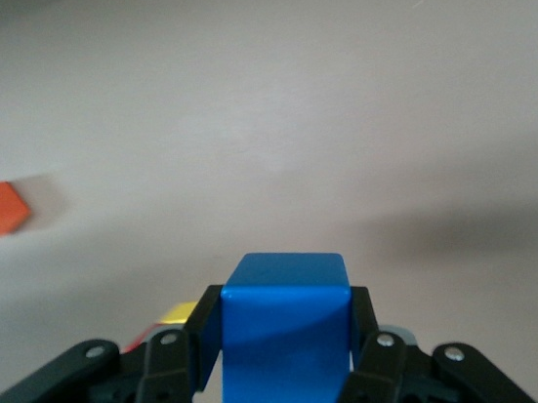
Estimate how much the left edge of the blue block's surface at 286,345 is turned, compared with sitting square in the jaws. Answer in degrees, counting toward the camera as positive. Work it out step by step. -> Normal (right, down, forward): (-0.14, 0.13, -0.98)
Line between the fingertips: (0.99, -0.01, -0.11)
Result: -2
